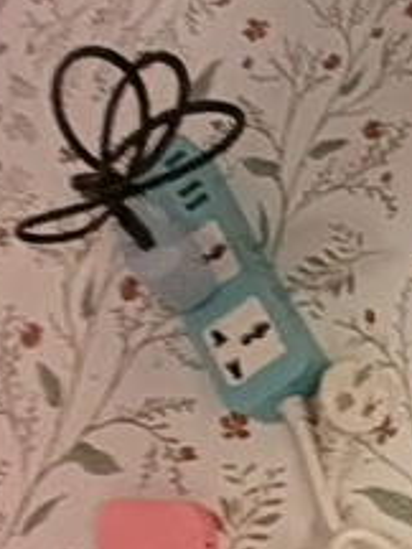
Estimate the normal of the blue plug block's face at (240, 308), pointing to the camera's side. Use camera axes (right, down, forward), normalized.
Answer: x=-0.46, y=-0.29, z=-0.84
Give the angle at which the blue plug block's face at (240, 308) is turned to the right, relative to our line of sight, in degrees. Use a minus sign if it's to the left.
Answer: -27
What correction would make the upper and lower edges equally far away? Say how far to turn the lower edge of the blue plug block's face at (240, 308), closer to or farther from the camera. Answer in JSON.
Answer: {"turn": "farther", "degrees": 16}
